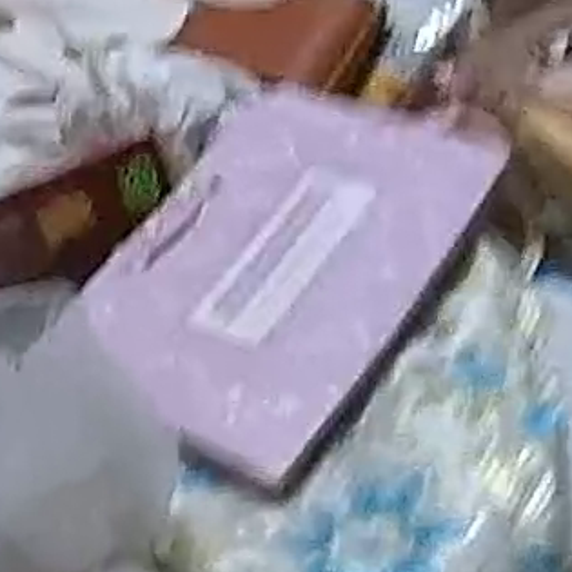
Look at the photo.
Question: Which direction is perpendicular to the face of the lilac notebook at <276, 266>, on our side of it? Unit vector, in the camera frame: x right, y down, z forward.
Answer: [-0.22, -0.70, -0.68]

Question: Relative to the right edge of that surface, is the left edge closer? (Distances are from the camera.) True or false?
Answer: false

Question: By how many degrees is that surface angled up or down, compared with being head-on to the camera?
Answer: up by 47°

